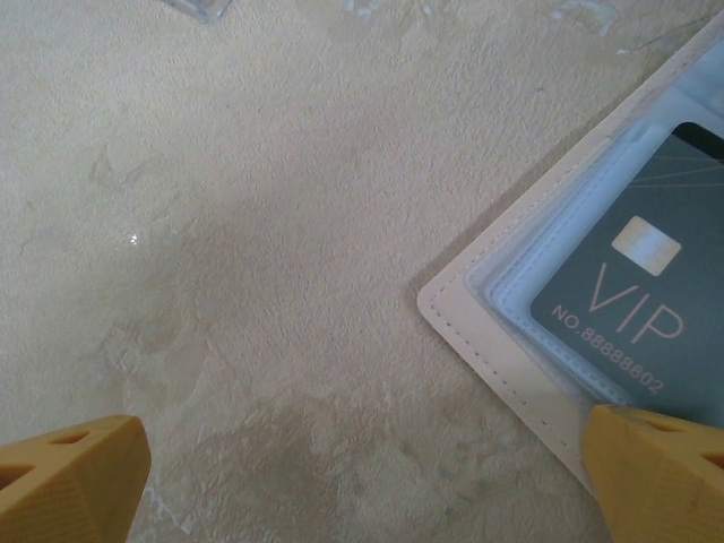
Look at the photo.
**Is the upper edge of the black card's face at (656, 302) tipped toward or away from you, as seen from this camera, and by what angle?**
4° away from me

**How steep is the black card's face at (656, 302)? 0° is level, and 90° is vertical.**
2°

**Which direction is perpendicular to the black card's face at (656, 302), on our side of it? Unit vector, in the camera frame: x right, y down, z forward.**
(-0.26, -0.13, -0.96)

